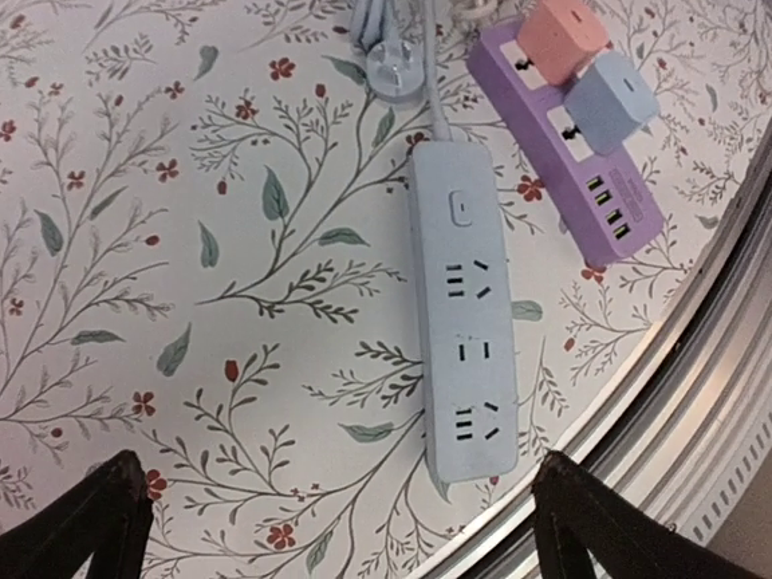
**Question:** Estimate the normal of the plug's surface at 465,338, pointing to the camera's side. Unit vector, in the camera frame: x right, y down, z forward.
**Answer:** (0.11, -0.11, -0.99)

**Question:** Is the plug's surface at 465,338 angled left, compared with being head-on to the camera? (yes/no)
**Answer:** no

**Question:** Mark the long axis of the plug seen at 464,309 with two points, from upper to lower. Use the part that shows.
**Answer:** 446,139 and 471,480

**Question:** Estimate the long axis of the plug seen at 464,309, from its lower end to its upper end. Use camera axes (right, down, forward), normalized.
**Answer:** (-0.07, -0.99, 0.10)

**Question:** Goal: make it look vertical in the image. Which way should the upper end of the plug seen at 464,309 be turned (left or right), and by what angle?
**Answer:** turn it right by 4 degrees

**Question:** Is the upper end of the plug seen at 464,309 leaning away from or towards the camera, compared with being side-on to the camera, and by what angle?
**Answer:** away from the camera by 3 degrees

